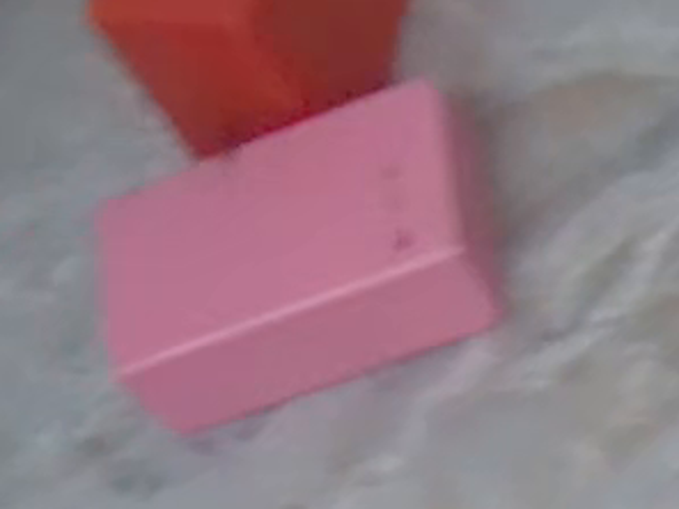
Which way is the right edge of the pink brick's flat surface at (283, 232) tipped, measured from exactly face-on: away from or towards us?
Towards.
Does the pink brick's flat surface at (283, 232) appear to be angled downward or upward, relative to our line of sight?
Up.
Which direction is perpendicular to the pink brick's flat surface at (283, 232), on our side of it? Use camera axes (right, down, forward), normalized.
(-0.51, -0.54, -0.67)
